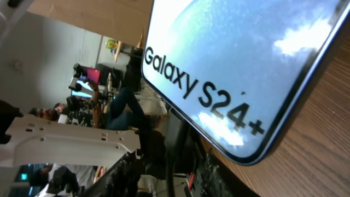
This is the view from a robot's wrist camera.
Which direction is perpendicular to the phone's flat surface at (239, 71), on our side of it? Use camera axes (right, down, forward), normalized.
[-0.79, 0.03, -0.61]
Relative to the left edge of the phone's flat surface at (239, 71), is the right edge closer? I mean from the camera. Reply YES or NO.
YES
